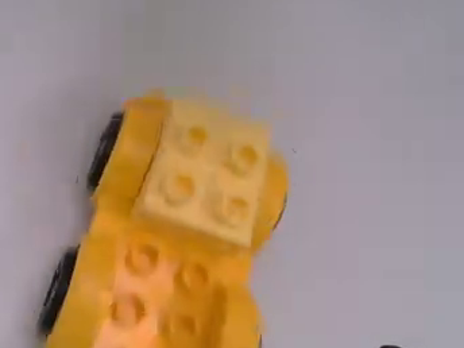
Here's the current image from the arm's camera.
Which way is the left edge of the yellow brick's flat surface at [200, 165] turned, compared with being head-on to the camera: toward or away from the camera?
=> toward
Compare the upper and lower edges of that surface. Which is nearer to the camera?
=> lower
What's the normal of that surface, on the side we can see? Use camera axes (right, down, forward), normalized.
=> (0.42, -0.34, -0.84)
